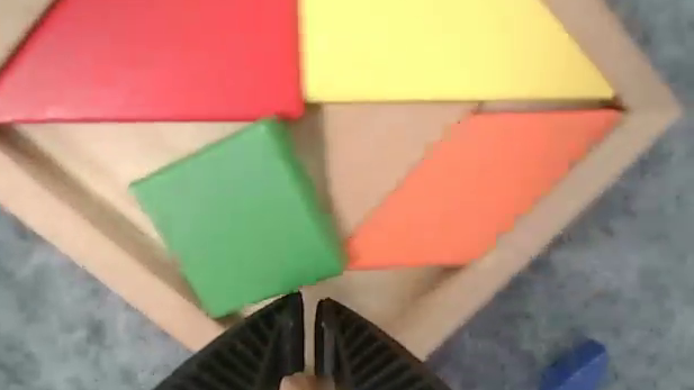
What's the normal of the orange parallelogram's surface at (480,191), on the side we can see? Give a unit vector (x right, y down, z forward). [0.10, 0.21, -0.97]
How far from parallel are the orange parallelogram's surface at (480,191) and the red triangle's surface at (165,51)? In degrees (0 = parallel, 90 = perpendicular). 4°
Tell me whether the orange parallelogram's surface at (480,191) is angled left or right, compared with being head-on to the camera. right
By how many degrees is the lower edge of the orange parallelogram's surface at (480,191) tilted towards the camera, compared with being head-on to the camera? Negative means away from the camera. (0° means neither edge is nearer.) -13
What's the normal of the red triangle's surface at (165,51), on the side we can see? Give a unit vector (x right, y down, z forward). [0.10, 0.15, -0.98]
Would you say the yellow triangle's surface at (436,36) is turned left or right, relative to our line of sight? right
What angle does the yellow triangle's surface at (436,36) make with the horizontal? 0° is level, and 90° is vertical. 4°
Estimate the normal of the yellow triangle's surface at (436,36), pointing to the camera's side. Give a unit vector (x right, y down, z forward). [0.08, 0.19, -0.98]
